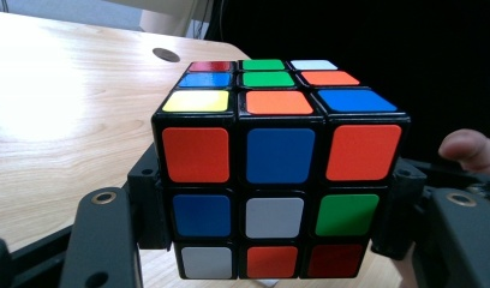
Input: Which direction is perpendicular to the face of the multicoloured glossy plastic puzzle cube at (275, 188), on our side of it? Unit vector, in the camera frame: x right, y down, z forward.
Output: [0.02, 0.44, -0.90]
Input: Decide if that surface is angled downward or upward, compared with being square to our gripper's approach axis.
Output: down
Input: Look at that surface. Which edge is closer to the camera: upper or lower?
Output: upper
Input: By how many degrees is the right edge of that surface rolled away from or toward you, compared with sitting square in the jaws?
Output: 1° toward
